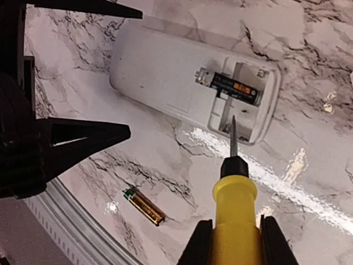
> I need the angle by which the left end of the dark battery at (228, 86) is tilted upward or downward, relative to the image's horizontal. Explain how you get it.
Ends: left (196, 73); right (261, 99)
Result: Up by 22 degrees.
